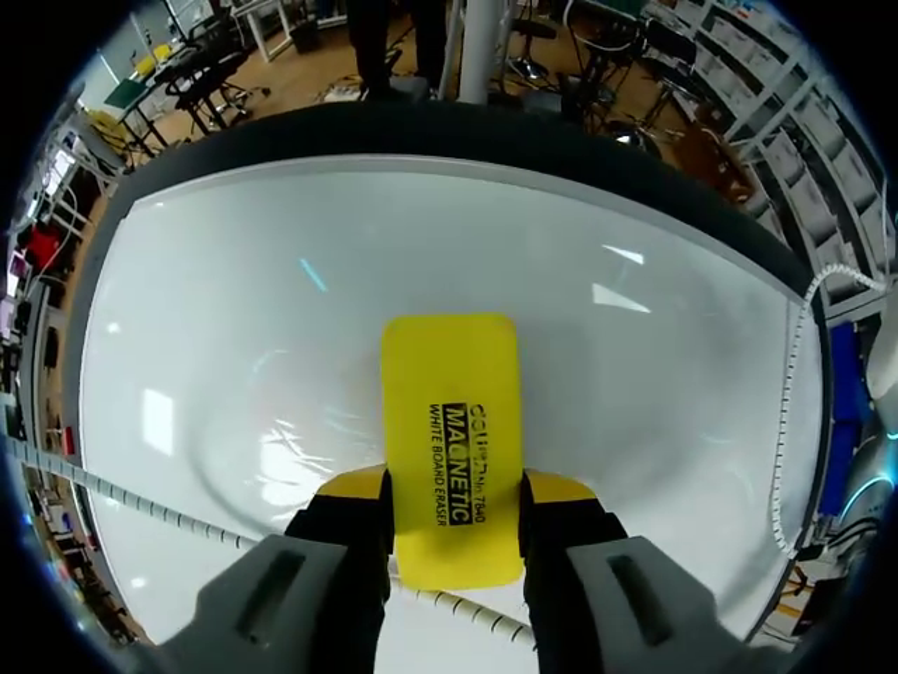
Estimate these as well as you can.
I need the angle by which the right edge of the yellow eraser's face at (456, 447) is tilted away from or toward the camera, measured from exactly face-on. Away from the camera by 3°
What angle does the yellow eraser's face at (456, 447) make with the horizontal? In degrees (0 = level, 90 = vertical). 1°
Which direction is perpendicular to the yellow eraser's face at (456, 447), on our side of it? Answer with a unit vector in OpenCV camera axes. x=0.02, y=-0.19, z=-0.98
